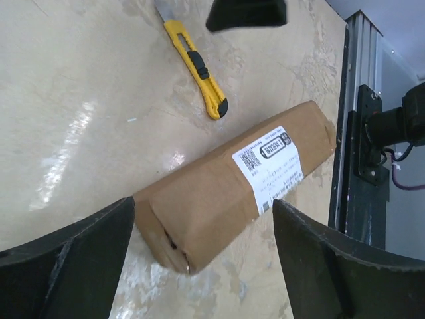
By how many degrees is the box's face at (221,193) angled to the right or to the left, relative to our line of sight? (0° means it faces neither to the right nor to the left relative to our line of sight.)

31 deg right.

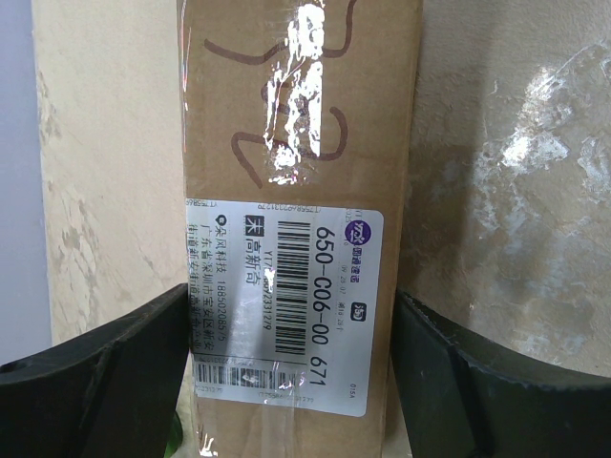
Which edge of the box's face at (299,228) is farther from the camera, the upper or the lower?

Lower.

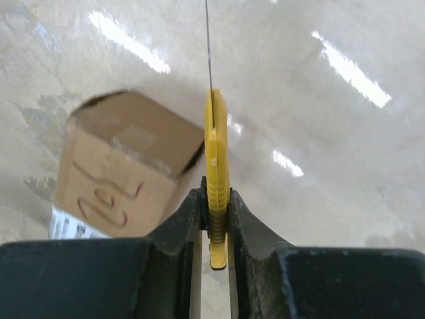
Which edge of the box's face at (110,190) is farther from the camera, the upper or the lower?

Lower.

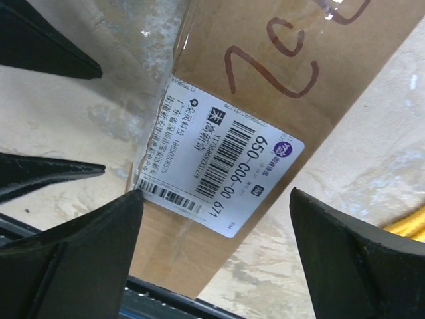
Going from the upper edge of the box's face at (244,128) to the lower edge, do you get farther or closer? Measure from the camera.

Farther.

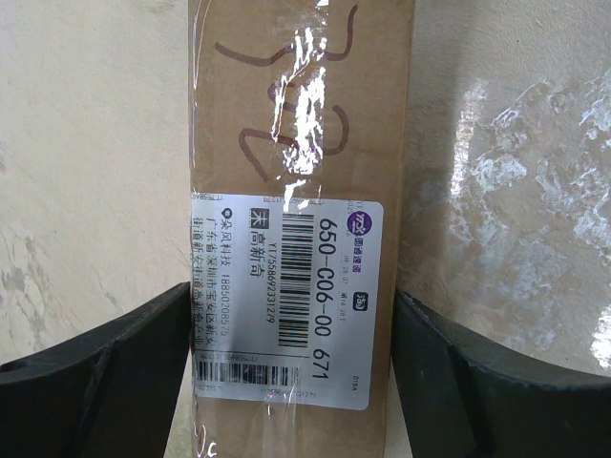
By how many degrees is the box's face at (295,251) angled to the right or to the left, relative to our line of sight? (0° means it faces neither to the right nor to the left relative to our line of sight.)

7 deg left.

